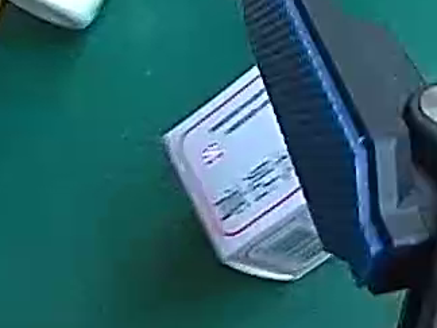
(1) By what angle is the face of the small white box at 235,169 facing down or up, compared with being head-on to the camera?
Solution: Up by 15°
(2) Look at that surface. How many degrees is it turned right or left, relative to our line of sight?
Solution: Left by 29°
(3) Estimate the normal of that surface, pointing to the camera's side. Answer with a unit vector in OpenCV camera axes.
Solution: (-0.49, -0.23, -0.84)
